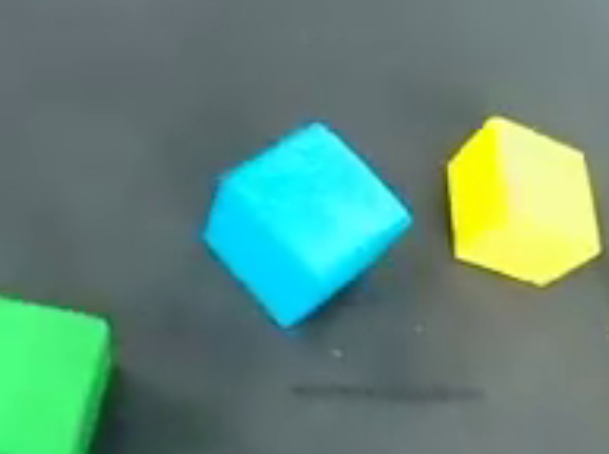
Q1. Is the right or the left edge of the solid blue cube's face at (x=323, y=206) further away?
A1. The right edge

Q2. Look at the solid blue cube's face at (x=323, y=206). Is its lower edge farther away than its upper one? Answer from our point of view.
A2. Nope

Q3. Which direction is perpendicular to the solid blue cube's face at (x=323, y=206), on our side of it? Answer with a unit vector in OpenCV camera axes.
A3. (0.25, -0.43, -0.87)

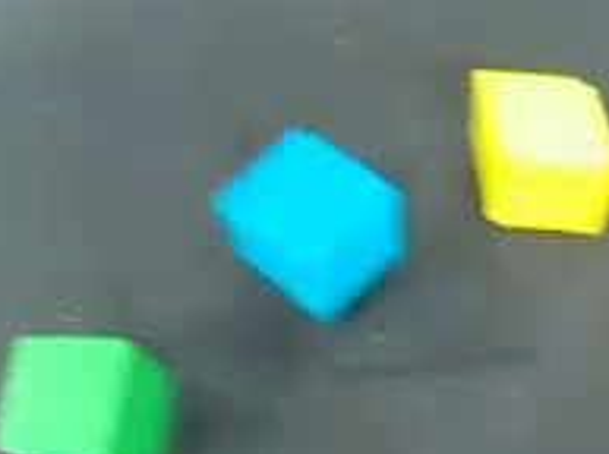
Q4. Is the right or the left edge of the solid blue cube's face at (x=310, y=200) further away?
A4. The left edge

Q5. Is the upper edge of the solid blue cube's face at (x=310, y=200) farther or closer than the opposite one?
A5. Farther

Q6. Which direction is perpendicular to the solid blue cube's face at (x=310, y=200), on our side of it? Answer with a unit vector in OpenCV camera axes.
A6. (-0.17, -0.47, -0.87)

